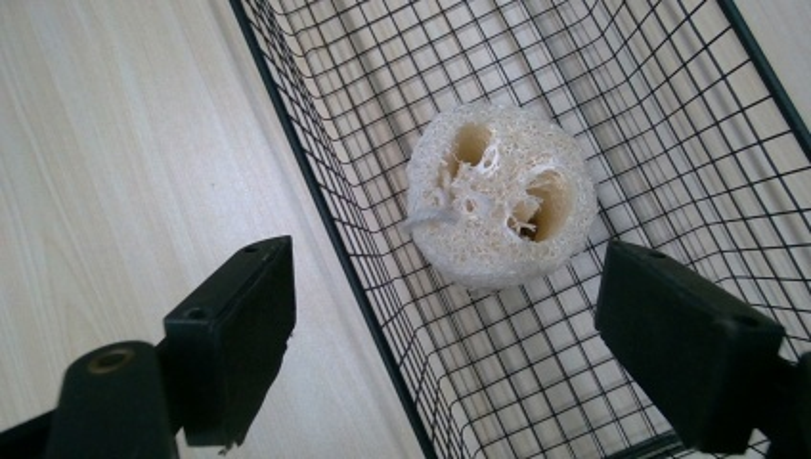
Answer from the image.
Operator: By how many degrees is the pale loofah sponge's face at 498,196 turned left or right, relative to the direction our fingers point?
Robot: 1 deg right
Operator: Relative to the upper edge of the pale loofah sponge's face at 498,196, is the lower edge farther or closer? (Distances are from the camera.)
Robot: closer
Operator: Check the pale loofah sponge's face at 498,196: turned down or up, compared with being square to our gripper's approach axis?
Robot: up
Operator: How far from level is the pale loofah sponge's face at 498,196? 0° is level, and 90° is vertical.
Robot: 12 deg
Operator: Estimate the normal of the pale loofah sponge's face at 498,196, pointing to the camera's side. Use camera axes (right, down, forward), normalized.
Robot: (0.03, -0.23, -0.97)
